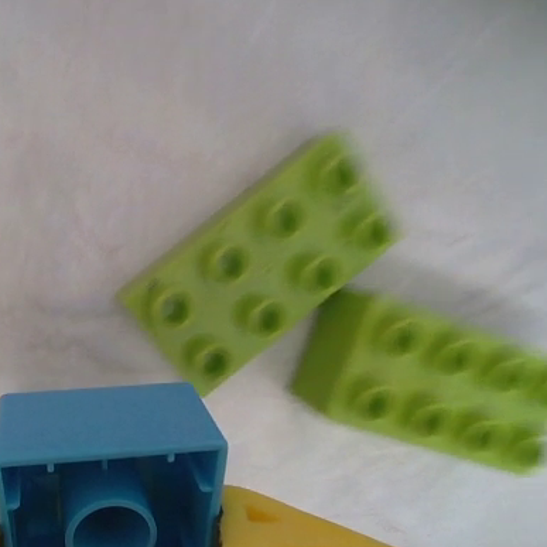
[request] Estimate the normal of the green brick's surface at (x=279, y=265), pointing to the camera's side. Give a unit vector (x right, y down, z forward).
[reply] (0.42, 0.10, -0.90)
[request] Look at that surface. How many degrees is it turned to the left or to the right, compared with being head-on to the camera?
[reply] Right by 26 deg.
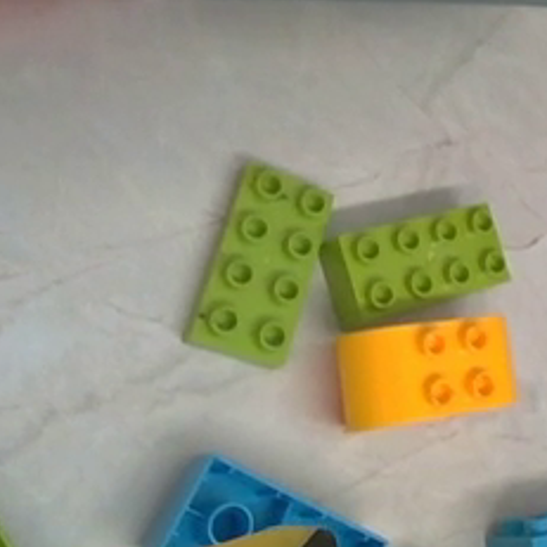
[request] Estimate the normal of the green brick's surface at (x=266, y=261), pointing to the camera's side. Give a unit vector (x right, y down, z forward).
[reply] (0.32, -0.18, -0.93)
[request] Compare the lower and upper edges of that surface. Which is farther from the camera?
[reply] Upper.
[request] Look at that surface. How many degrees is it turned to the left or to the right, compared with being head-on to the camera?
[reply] Right by 19 deg.
